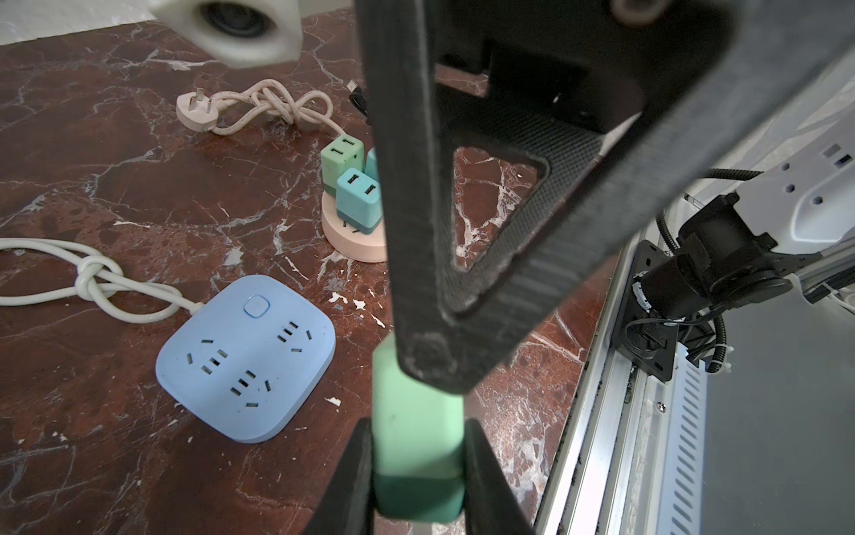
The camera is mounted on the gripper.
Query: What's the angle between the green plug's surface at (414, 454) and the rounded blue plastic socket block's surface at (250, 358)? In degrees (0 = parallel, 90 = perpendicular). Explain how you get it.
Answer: Normal (right, down, forward): (-0.04, -0.10, -0.99)
Other normal: (0.25, -0.52, -0.82)
Result: 32 deg.
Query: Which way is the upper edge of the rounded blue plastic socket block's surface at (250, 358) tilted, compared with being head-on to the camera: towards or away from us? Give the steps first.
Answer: Normal (right, down, forward): (0.25, -0.52, -0.82)
Result: Away.
